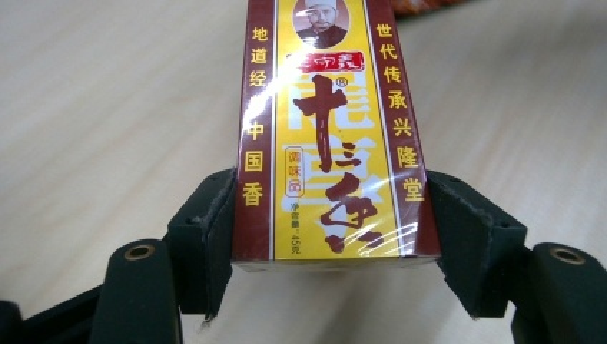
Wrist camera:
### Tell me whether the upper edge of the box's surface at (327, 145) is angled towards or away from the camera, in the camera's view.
away

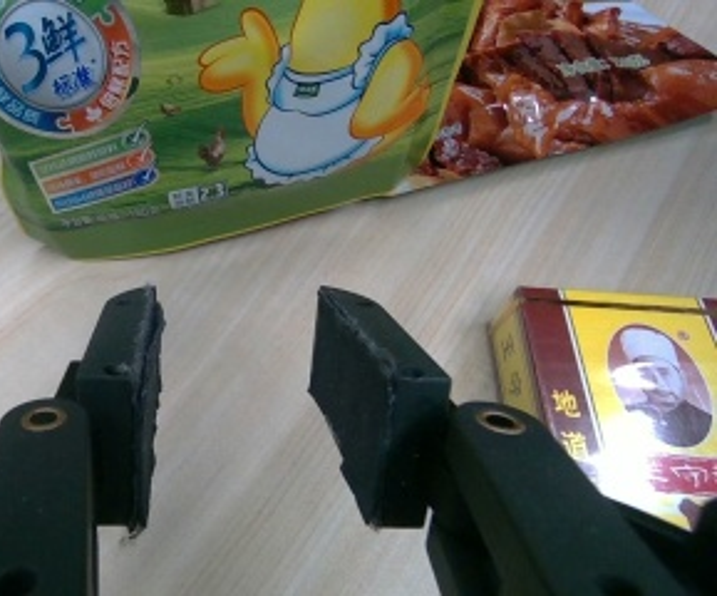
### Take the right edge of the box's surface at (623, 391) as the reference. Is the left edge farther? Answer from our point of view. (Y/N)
N

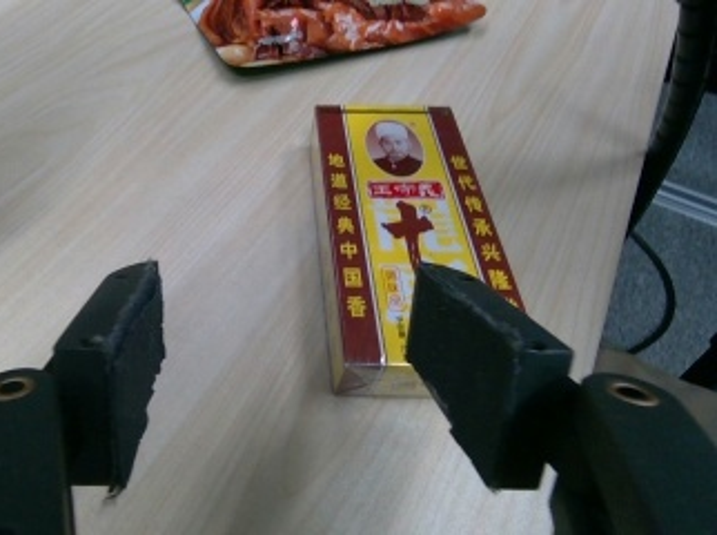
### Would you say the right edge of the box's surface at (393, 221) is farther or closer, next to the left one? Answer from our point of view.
farther

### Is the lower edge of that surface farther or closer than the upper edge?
closer

